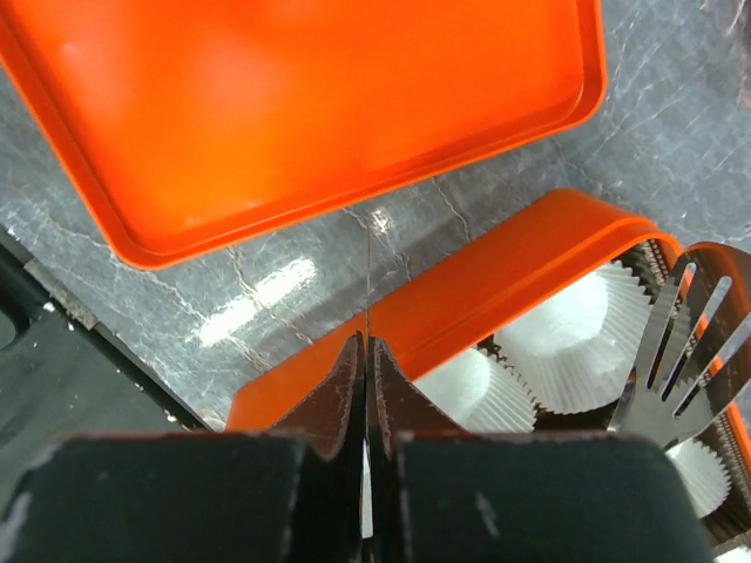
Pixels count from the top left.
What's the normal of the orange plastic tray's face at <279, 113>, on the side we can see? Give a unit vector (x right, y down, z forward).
(0.12, 0.39, -0.91)
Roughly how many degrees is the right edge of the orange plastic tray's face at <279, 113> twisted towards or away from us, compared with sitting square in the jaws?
away by 6°
